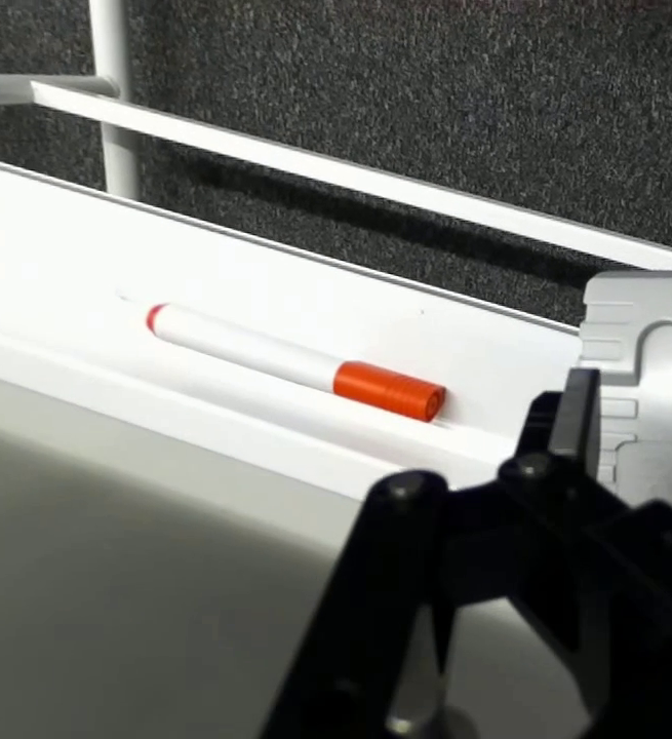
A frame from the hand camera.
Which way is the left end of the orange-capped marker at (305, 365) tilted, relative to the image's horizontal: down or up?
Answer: up
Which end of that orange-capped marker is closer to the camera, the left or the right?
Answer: right
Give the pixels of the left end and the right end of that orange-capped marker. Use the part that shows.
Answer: (146, 315) and (441, 408)
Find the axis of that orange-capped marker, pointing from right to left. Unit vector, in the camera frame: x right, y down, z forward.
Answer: x=-0.81, y=-0.27, z=0.51
